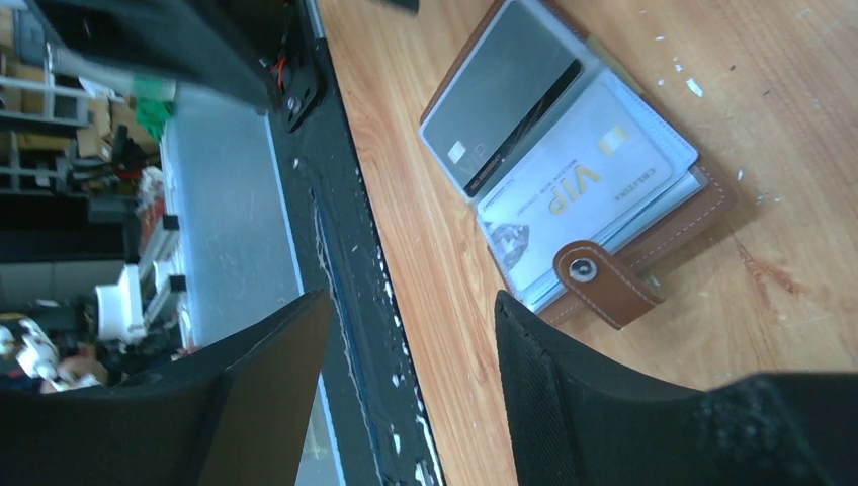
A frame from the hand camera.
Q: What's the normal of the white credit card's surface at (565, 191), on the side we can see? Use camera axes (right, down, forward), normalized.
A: (-0.75, -0.05, -0.65)
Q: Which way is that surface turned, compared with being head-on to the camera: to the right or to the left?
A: Left.
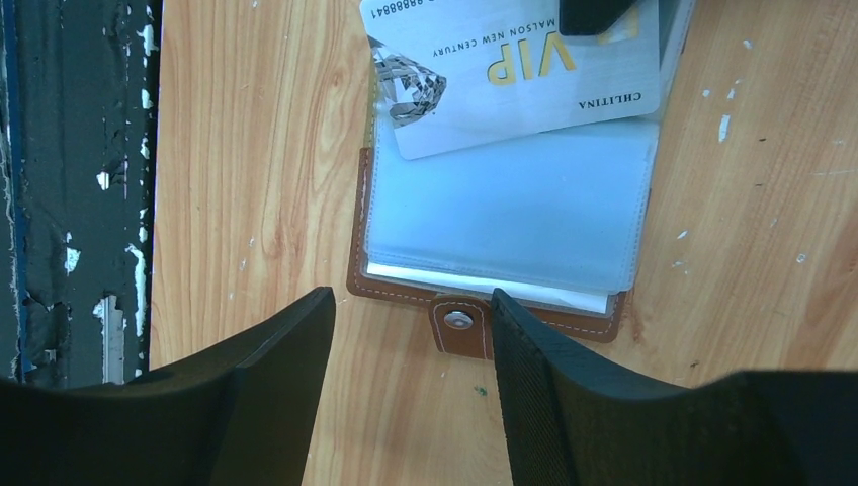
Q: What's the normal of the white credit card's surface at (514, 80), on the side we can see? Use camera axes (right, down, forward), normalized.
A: (-0.15, 0.24, -0.96)
